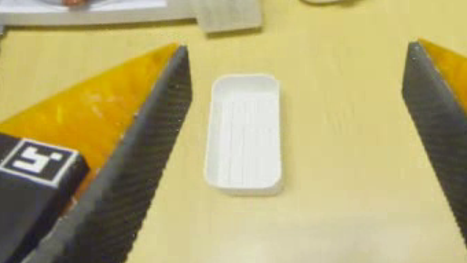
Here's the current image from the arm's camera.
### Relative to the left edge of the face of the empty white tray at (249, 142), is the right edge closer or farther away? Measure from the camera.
Closer.

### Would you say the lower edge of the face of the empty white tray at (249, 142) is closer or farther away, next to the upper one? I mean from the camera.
Closer.

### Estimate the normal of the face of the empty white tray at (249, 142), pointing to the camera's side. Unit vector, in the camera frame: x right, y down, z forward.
[-0.22, -0.38, -0.90]

